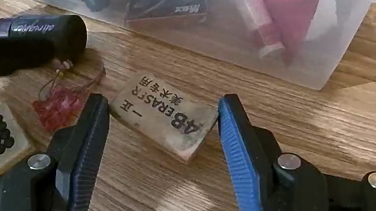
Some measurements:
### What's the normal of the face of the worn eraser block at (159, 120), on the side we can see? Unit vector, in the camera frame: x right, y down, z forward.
x=0.02, y=-0.41, z=-0.91

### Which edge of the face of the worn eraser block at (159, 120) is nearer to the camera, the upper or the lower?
The lower edge.

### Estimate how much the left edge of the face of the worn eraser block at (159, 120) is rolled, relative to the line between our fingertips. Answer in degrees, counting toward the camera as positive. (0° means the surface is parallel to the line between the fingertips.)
-4

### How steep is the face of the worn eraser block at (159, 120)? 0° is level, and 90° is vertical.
6 deg.

